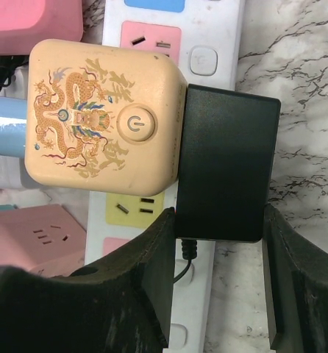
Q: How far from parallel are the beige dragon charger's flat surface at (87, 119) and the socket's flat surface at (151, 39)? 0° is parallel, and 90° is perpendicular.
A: 2 degrees
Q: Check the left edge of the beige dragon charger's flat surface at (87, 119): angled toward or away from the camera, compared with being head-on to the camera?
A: away
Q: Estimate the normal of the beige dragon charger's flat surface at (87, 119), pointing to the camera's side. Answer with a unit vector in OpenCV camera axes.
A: x=-0.20, y=0.10, z=-0.98
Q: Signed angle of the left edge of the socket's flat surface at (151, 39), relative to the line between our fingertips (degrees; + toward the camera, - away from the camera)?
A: 2
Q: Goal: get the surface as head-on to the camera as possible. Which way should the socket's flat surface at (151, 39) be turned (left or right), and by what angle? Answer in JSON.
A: {"turn": "right", "degrees": 14}
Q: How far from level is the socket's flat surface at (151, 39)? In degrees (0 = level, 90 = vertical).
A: 24 degrees
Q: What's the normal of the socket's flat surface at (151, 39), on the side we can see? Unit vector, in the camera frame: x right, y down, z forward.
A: x=-0.21, y=0.14, z=-0.97
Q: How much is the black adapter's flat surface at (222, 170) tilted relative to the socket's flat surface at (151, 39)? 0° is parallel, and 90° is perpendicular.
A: 8 degrees
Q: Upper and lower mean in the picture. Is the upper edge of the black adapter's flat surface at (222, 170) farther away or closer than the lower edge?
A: closer
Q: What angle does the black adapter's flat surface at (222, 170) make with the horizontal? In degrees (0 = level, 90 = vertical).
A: 30 degrees
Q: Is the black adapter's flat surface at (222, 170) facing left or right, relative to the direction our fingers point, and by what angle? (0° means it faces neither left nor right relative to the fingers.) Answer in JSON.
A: {"direction": "right", "degrees": 8}
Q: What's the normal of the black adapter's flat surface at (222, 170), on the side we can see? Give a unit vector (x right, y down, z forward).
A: x=-0.14, y=0.25, z=-0.96
